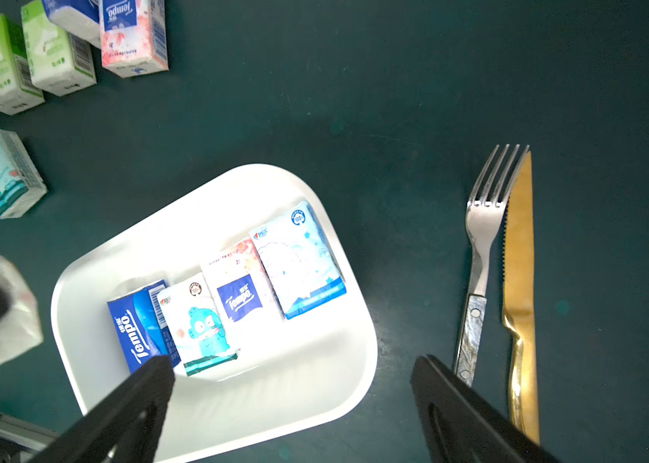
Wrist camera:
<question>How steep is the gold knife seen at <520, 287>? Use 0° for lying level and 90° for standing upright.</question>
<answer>1 deg</answer>
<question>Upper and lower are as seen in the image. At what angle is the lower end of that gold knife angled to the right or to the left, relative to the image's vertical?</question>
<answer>To the right by 2 deg</answer>
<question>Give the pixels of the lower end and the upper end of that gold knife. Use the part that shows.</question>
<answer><525, 439> and <516, 153></answer>
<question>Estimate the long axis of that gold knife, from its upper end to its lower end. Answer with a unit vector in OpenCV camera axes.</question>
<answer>(0.04, 1.00, 0.03)</answer>
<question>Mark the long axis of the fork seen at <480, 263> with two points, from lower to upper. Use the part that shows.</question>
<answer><462, 383> and <497, 144></answer>
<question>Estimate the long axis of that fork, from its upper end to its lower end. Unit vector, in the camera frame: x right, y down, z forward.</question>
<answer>(-0.13, 0.99, 0.03)</answer>
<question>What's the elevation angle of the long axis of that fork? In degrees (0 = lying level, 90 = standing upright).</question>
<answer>2 deg</answer>
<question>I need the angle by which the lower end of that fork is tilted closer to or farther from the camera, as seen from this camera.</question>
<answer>Farther from the camera by 4 deg</answer>
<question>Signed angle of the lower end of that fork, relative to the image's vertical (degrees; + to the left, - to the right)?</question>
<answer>8</answer>
